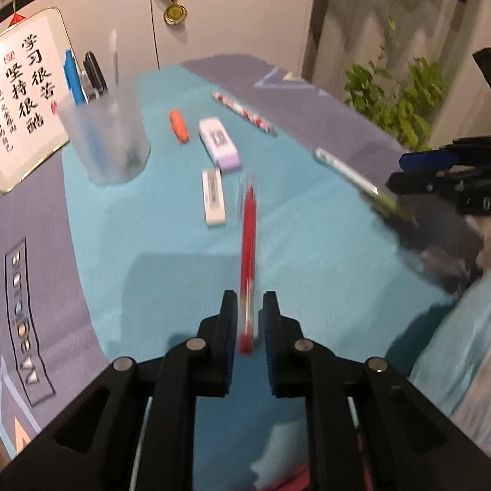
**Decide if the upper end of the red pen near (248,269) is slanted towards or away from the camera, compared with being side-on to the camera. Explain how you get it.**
Ends: upper (249,184); lower (246,354)
Axis, lower to upper (right, down, forward): x=0.03, y=-0.87, z=0.50
Result: Away

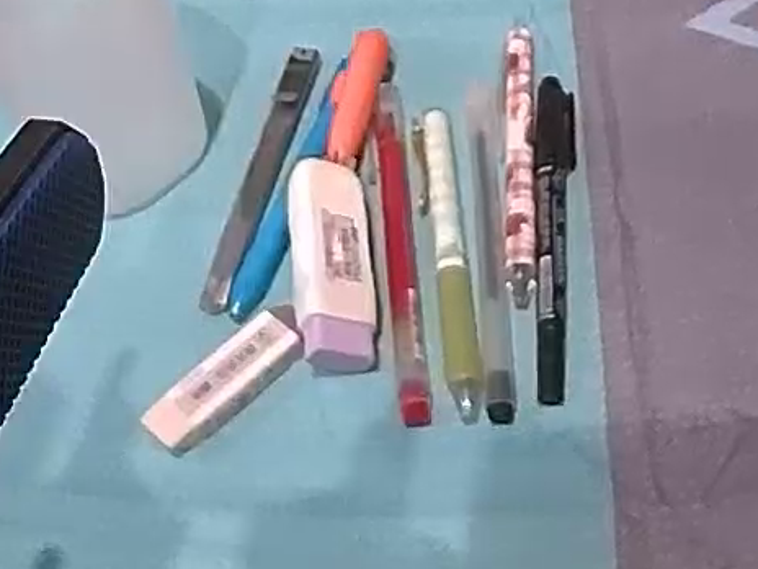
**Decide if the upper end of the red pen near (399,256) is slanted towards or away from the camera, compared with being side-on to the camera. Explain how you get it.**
Ends: upper (384,85); lower (417,426)
Axis, lower to upper (right, down, forward): x=-0.05, y=-0.83, z=0.56
Result: Away

